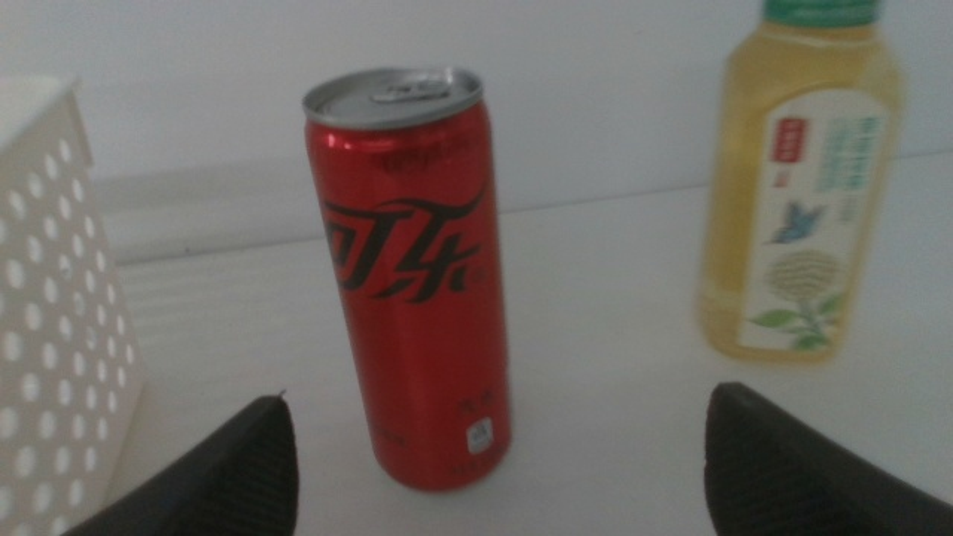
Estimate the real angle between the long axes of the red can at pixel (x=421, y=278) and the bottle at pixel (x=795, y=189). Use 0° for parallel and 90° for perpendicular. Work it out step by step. Ends: upper (x=391, y=68); lower (x=451, y=488)
Axis, lower to upper (right, down, forward): [-0.07, -0.81, -0.58]
Other ends: upper (x=822, y=0); lower (x=769, y=363)
Other axis, lower to upper: [-0.10, -0.87, -0.49]
Result: 7°
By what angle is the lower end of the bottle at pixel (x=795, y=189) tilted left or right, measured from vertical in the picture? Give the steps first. Ends: lower (x=769, y=363); upper (x=822, y=0)
Result: 8° left
